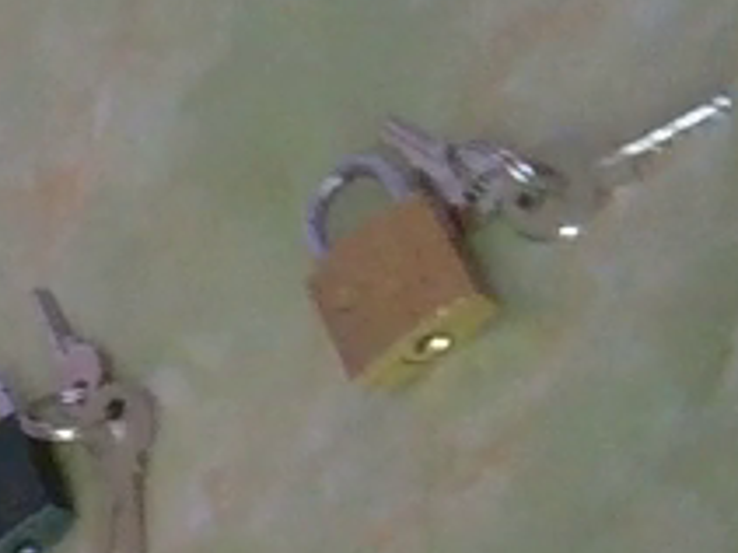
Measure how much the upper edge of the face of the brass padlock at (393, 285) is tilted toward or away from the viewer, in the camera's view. 22° away from the viewer
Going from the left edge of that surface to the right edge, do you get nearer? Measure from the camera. yep
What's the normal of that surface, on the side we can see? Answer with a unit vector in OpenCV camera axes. [-0.57, -0.31, -0.76]
